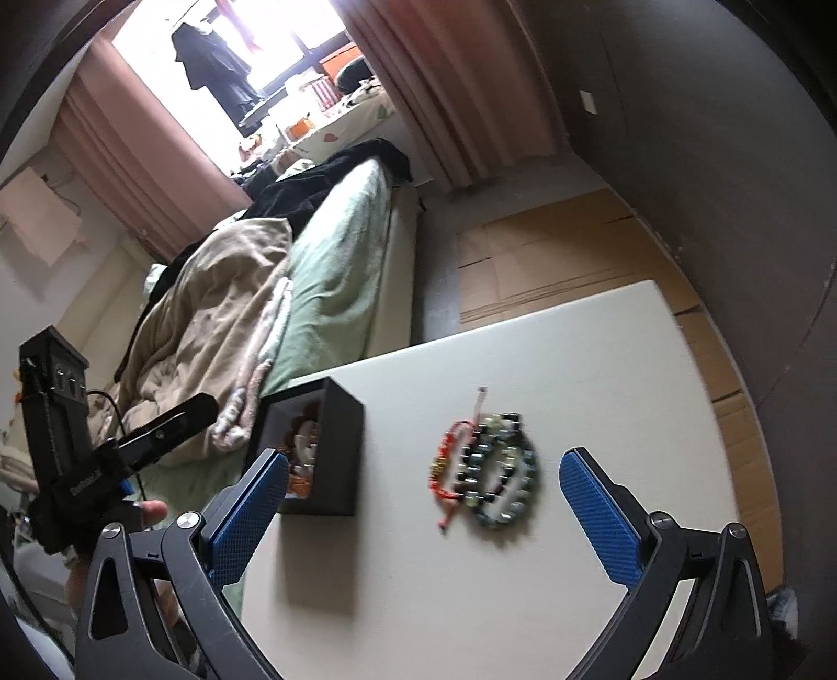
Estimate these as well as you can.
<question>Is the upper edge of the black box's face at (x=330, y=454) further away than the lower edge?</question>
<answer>yes</answer>
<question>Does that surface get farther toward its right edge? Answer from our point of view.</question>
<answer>yes</answer>
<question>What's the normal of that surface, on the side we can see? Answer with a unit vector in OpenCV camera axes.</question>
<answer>(0.89, -0.28, -0.35)</answer>
